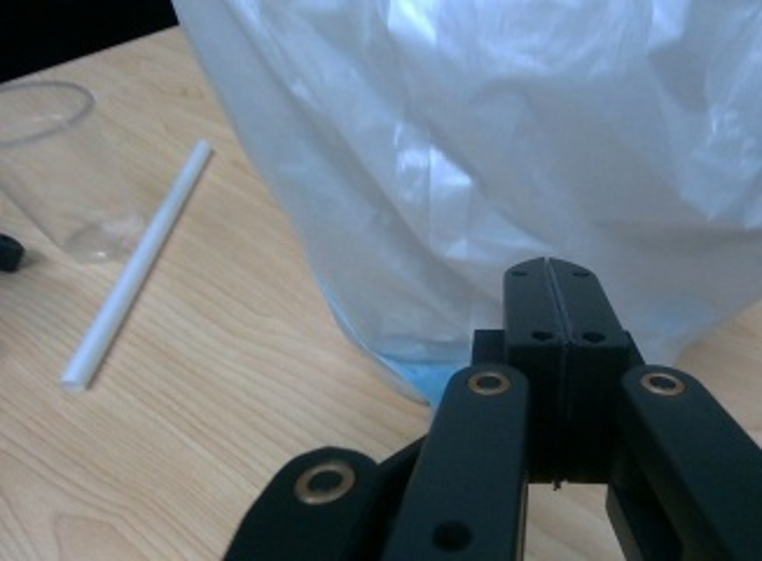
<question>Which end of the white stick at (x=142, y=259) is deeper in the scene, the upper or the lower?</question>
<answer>upper</answer>
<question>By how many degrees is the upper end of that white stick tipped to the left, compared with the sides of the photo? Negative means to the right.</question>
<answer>-29</answer>
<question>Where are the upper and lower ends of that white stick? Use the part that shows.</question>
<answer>(x=207, y=142) and (x=70, y=390)</answer>
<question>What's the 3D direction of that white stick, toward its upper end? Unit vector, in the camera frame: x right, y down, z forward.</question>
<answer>(0.07, -0.73, 0.68)</answer>
